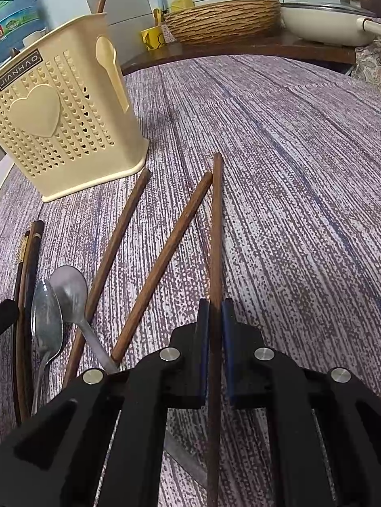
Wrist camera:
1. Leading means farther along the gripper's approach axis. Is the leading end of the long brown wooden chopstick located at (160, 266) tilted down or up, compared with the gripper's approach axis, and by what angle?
up by 45°
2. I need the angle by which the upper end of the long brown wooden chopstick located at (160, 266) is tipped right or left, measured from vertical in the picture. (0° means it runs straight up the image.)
right by 27°
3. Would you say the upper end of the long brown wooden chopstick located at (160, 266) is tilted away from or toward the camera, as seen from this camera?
away
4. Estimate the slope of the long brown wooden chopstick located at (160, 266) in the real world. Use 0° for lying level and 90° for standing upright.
1°
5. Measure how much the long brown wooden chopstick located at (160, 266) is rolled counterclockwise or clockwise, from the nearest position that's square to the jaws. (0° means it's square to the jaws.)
clockwise by 28°
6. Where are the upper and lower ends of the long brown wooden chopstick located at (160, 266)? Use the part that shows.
(211, 172) and (113, 362)
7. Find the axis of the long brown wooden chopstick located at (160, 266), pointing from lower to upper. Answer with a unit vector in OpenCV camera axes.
x=0.40, y=-0.83, z=0.39
